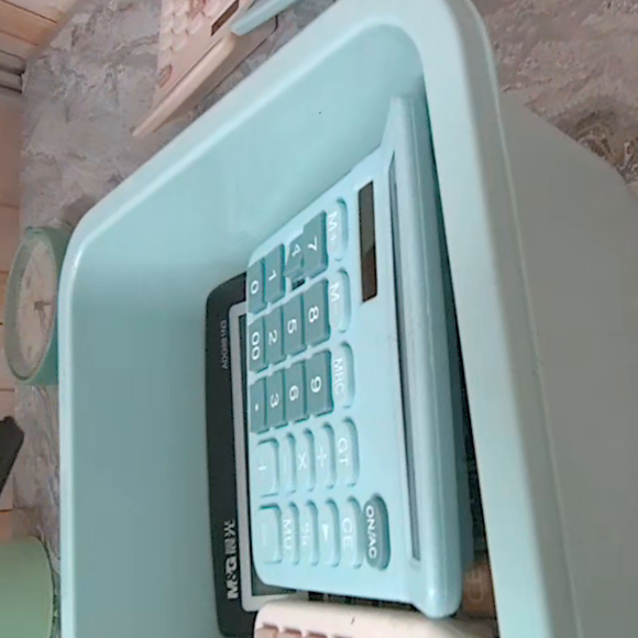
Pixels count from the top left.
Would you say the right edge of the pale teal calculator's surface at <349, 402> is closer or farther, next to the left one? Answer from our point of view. Closer
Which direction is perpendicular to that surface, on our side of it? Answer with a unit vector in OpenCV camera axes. (-0.89, -0.03, -0.45)
